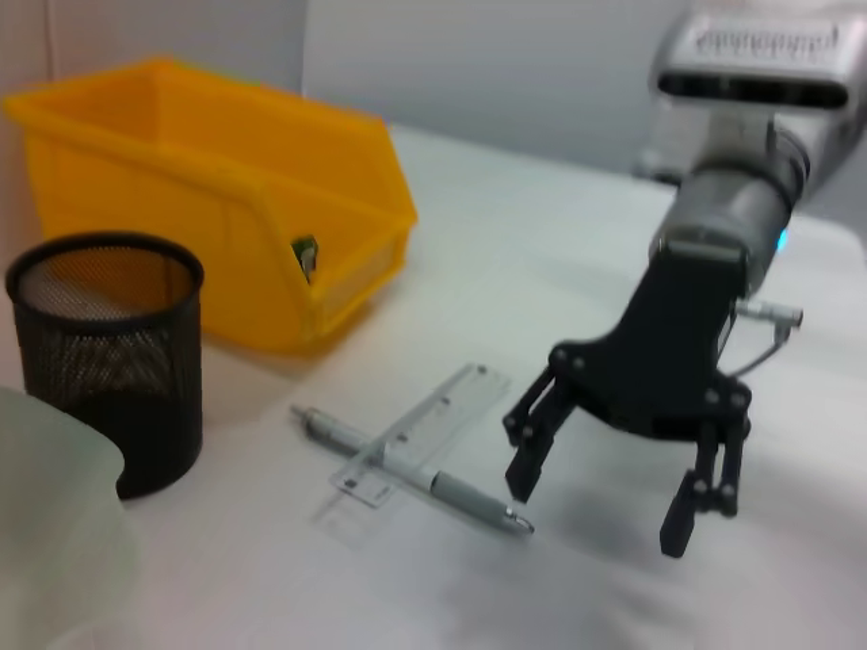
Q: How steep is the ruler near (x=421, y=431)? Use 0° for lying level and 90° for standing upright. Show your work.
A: Ends: left (x=340, y=495); right (x=499, y=368)
Axis, right to left (right, down, forward): (-0.56, 0.36, -0.75)
Up: (0.13, -0.83, -0.54)
Result: 1°
